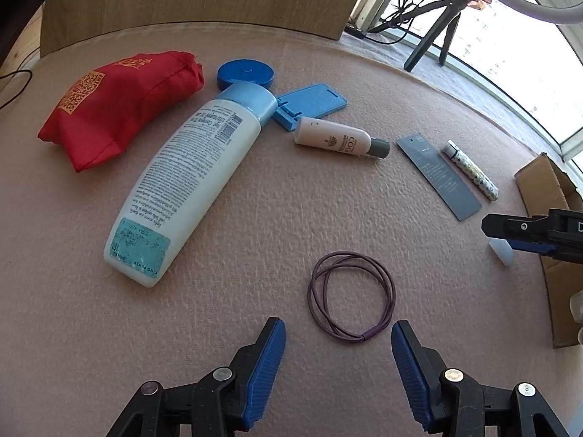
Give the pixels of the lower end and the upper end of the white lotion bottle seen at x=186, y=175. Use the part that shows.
x=128, y=277 and x=263, y=86
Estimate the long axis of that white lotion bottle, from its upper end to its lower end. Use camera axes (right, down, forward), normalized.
x=-0.37, y=0.81, z=-0.45
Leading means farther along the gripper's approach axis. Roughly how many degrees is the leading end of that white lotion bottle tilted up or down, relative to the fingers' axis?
Up by 51°.
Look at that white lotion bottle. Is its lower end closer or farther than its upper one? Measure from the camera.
Closer.
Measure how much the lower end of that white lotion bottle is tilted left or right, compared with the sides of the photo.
Left by 35°.
